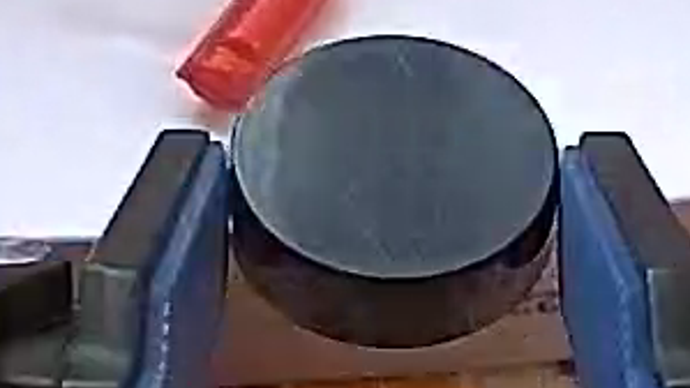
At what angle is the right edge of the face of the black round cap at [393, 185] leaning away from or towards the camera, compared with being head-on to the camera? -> 0°
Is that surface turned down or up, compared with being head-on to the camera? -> up
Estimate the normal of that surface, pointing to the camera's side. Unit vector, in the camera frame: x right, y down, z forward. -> x=-0.02, y=-0.62, z=-0.79
